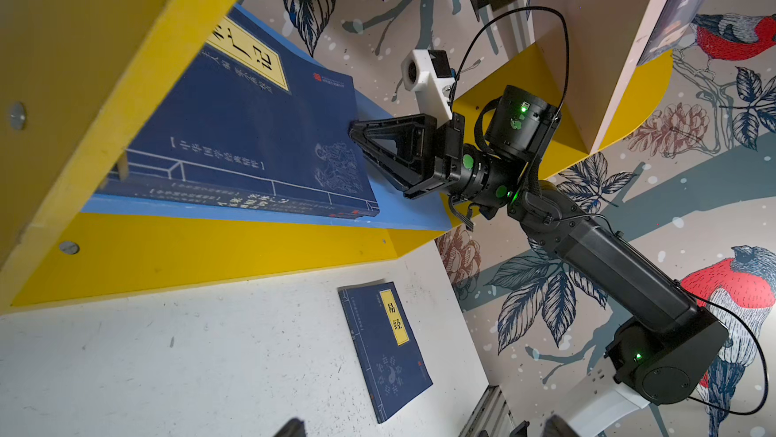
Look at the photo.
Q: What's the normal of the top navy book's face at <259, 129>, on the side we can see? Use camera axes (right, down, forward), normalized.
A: [0.80, -0.34, -0.49]
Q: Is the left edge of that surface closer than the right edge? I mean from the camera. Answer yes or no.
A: yes
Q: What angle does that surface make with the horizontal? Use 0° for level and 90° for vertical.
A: 7 degrees
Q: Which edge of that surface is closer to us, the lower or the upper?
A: lower
